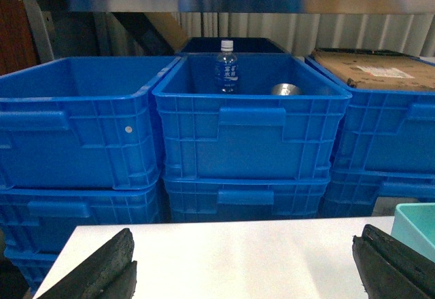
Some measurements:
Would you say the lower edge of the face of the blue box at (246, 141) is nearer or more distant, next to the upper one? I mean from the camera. More distant.
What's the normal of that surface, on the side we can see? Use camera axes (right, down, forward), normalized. (-0.02, 0.49, -0.87)
